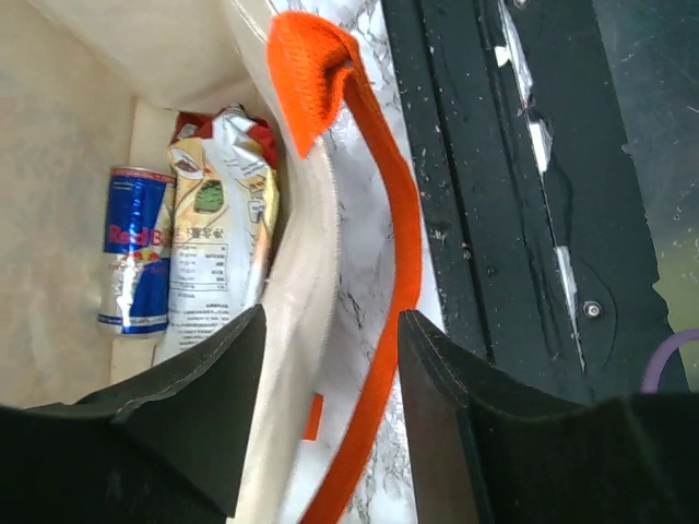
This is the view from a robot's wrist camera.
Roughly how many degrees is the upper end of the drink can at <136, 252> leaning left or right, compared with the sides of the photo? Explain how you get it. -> Ends: upper <140, 167>; lower <132, 336>
Result: 3° right
